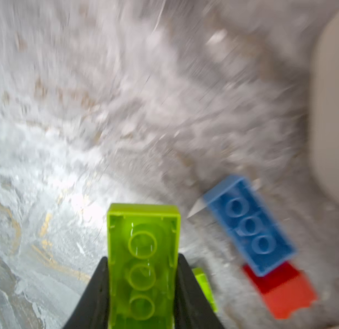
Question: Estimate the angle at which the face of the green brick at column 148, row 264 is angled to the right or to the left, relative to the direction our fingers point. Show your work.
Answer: Normal (right, down, forward): (0.14, 0.14, -0.98)
Fingers: (-0.16, -0.46, 0.87)
Result: 2 degrees left

